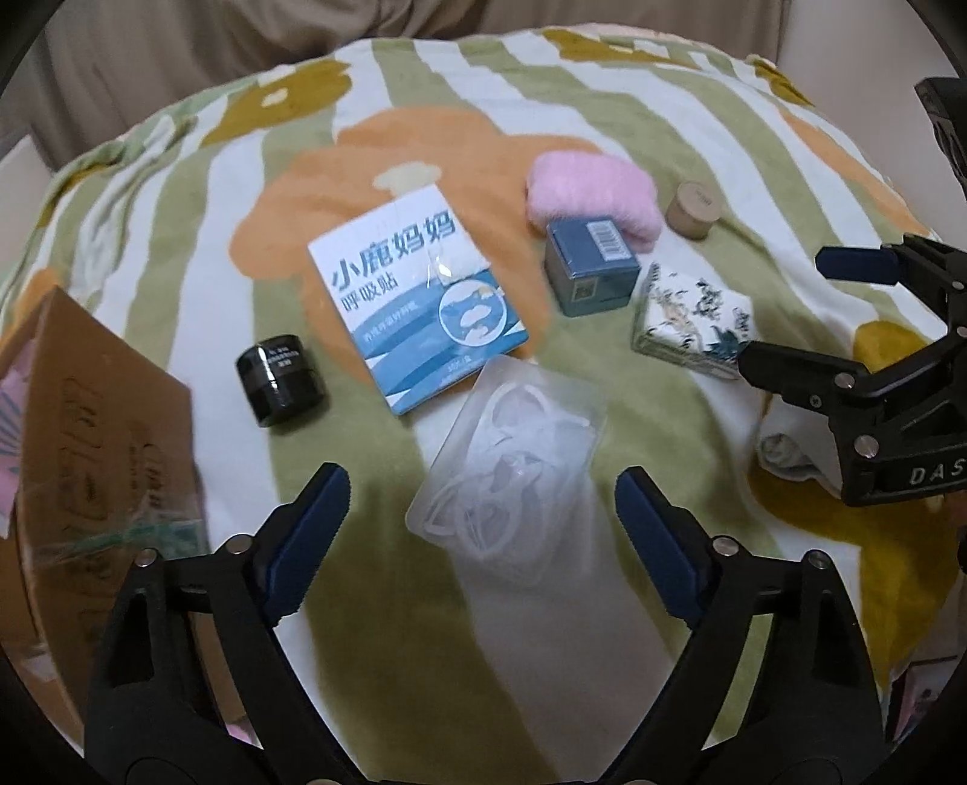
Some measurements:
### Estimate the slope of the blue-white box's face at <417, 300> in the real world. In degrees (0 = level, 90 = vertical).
23 degrees

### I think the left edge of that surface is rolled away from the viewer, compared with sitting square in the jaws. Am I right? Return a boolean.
False

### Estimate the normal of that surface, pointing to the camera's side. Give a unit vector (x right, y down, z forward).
x=0.17, y=-0.03, z=-0.98

